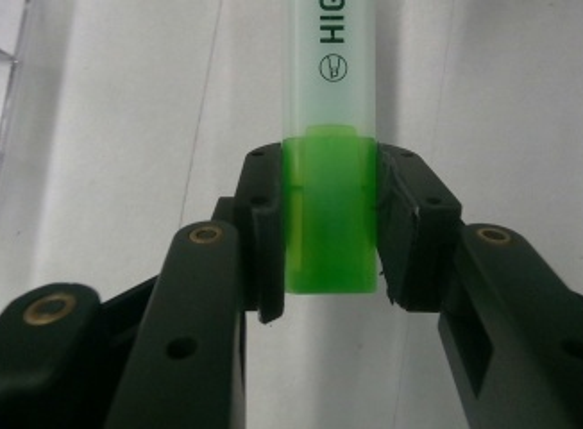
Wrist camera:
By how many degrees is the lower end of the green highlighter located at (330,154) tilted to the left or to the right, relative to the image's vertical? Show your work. Ends: lower (326,293); upper (335,0)
Result: 2 deg left
